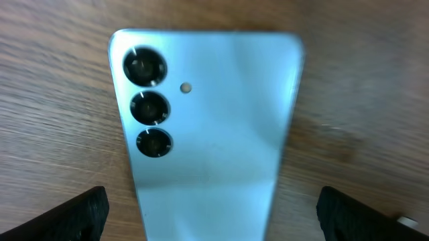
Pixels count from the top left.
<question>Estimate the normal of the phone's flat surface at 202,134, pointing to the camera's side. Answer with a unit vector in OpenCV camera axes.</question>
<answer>x=0.07, y=0.47, z=-0.88</answer>
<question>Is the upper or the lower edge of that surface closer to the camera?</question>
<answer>upper</answer>
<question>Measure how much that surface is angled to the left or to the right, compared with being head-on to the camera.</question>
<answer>right by 1°</answer>
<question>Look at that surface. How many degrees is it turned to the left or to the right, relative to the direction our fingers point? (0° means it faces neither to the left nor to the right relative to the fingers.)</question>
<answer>right by 4°</answer>
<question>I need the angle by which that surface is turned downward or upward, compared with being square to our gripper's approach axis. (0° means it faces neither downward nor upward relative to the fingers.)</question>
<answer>down by 2°</answer>
